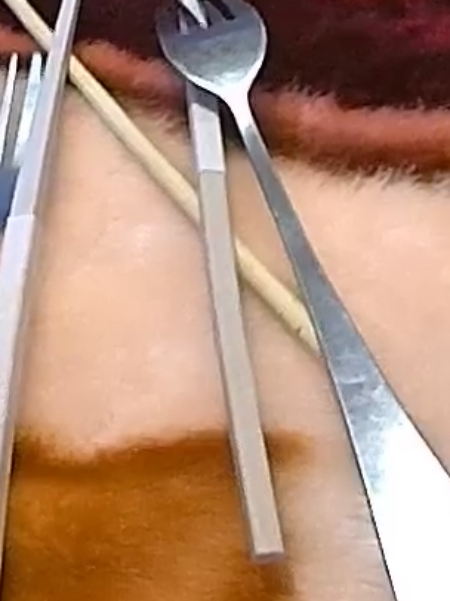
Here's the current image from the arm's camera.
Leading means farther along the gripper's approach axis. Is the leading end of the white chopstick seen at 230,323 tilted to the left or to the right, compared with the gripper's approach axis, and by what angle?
5° to the left
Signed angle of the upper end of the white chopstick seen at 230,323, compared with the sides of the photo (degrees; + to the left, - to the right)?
8
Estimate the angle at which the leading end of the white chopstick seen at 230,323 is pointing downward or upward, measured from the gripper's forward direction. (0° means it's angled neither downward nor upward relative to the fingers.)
0°
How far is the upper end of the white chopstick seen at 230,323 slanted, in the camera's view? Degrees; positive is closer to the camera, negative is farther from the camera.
-47
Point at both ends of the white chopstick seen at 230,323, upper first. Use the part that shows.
197,80 and 265,562
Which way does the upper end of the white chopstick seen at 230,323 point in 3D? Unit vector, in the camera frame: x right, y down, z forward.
[-0.09, -0.71, 0.69]
